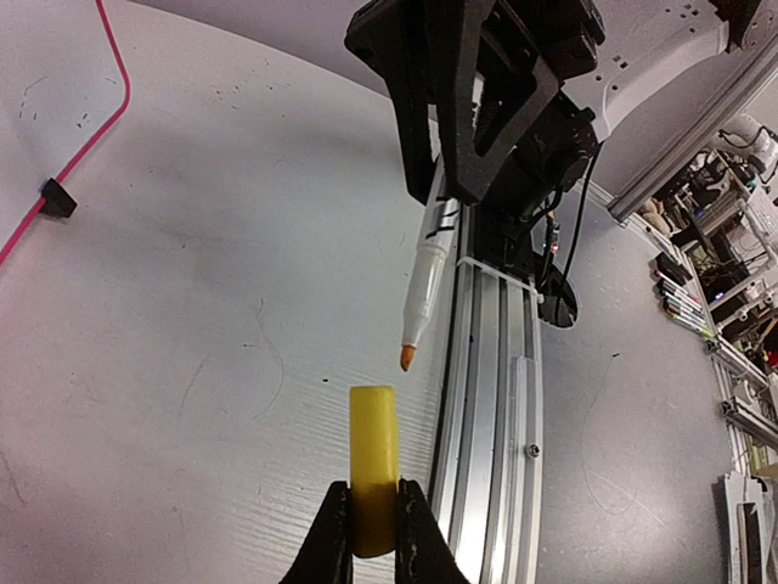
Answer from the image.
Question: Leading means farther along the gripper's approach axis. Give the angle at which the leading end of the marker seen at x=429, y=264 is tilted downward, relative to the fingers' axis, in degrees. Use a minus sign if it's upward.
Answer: -49

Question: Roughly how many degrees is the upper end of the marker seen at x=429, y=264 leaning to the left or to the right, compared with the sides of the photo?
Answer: 12 degrees to the right

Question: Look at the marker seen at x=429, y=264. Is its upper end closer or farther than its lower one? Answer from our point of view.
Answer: Farther

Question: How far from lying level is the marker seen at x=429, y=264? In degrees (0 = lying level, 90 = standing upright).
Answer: 24 degrees

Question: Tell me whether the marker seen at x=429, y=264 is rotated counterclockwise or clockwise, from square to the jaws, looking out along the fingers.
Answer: Clockwise

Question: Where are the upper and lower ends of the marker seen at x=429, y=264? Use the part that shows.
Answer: x=451, y=158 and x=405, y=370

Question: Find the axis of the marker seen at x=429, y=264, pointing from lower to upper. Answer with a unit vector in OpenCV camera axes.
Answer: [0.23, -0.94, 0.25]

